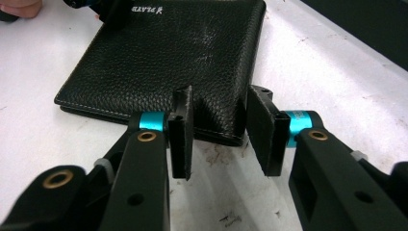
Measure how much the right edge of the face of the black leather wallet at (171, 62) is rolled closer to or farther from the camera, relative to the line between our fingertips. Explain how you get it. Normal (right, down, forward): x=-0.11, y=-0.43, z=-0.90
Line between the fingertips: x=1.00, y=0.01, z=0.01
Result: Closer to the camera by 7°
